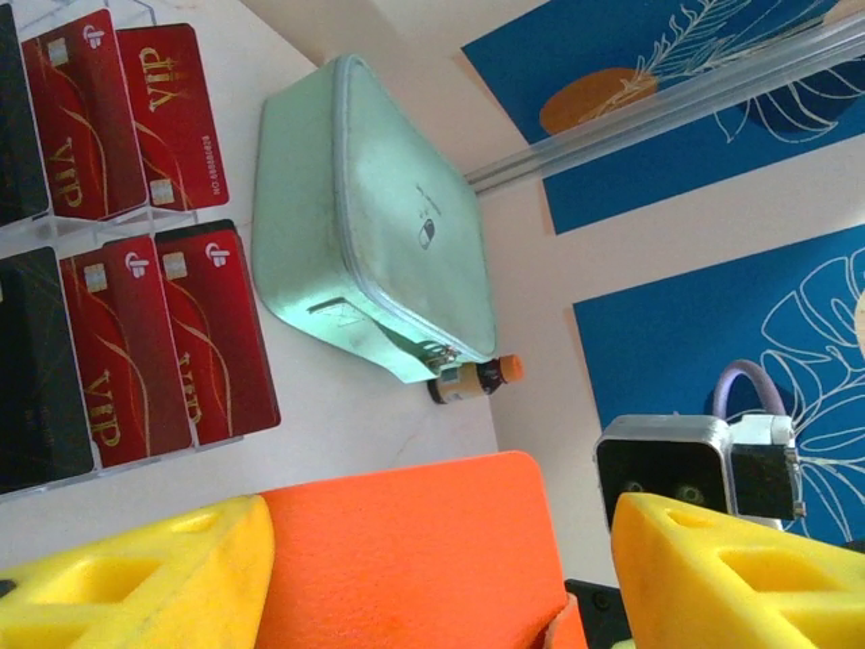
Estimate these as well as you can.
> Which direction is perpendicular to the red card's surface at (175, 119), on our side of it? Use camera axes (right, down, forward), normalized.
[0.21, -0.15, -0.97]
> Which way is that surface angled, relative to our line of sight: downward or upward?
Up.
